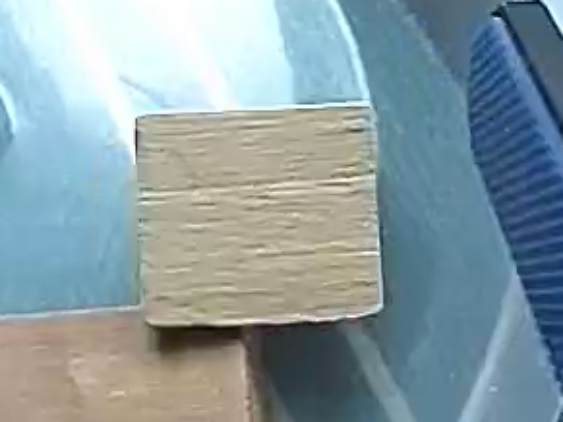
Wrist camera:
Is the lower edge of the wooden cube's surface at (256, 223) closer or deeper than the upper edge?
closer
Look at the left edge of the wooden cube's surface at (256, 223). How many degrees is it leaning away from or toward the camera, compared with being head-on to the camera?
3 degrees away
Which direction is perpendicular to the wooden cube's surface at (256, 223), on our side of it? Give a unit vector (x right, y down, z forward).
x=-0.03, y=-0.24, z=-0.97
